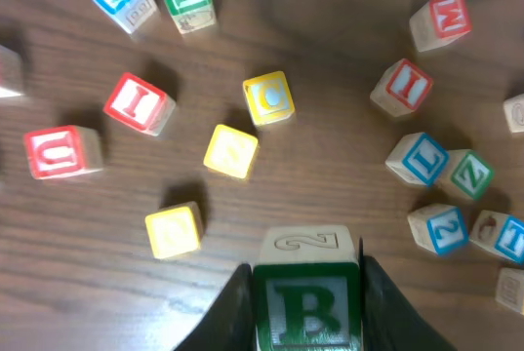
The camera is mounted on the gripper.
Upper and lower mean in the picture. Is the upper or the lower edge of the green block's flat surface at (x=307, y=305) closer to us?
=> Upper.
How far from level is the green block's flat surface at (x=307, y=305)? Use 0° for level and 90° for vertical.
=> 14 degrees.
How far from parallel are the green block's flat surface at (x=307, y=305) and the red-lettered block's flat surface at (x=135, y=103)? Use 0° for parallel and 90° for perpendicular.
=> 14 degrees.
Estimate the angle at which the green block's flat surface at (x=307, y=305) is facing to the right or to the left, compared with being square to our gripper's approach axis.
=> 0 degrees.
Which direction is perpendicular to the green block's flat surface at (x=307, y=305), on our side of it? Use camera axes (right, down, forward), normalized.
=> (-0.11, 0.21, -0.97)
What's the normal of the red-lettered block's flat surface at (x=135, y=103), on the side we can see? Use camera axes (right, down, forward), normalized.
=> (0.04, 0.03, -1.00)
